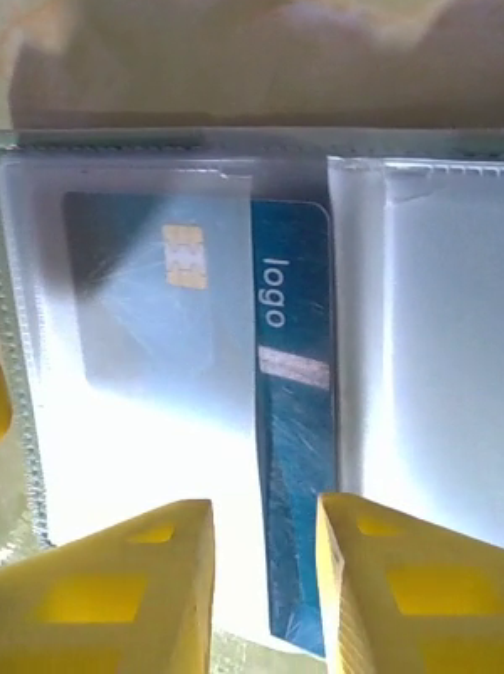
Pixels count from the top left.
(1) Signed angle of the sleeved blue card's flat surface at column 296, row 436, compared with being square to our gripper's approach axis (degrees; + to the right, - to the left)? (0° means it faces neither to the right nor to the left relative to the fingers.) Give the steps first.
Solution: Normal (right, down, forward): (-0.50, 0.36, -0.79)
Fingers: (0.00, -0.51, 0.86)
Result: -30
